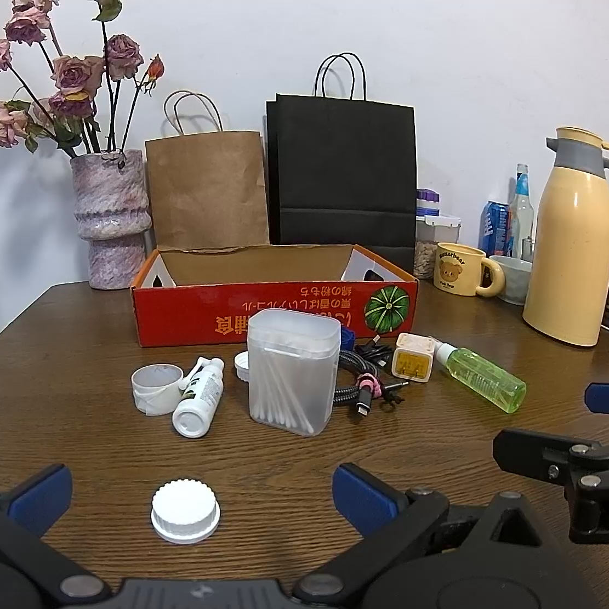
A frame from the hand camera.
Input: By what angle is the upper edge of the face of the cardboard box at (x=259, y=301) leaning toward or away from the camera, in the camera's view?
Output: toward the camera by 21°
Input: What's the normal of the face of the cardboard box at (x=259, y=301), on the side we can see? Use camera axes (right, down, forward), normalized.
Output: (0.22, 0.37, -0.90)
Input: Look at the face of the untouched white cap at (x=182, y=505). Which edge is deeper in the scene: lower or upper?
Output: the upper edge
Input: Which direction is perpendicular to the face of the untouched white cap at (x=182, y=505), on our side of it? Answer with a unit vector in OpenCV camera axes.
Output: (0.05, -0.92, -0.39)
